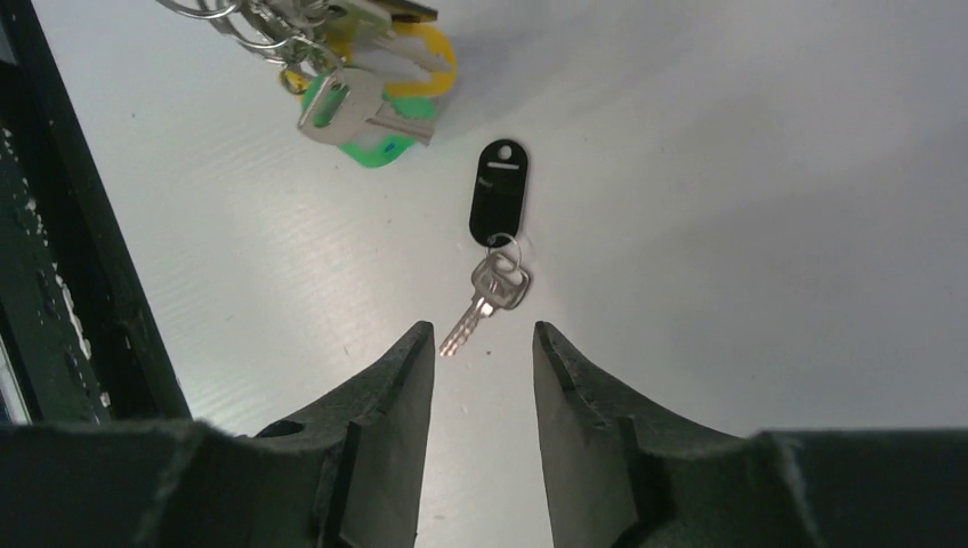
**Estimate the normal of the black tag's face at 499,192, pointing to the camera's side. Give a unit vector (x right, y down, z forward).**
[-0.17, -0.04, -0.98]

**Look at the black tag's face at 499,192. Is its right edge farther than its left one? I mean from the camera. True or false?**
false

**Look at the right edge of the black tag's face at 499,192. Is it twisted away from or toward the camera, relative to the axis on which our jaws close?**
toward

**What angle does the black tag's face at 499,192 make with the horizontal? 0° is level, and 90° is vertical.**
2°

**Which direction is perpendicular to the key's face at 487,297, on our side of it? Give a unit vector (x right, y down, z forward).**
[-0.19, -0.02, -0.98]

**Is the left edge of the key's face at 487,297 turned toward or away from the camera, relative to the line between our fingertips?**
away

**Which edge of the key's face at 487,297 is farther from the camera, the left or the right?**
left

